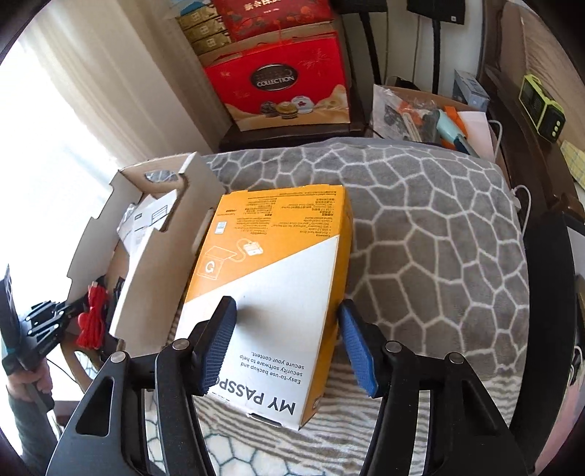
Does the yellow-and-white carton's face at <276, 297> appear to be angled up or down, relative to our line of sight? up
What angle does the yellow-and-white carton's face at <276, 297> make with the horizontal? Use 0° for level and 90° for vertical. 4 deg
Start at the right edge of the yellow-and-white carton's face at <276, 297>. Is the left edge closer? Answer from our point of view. nope
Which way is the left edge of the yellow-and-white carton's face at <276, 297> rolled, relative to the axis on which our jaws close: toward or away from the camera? away
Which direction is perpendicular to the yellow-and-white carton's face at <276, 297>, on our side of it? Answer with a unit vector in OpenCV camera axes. x=-0.31, y=-0.43, z=-0.85
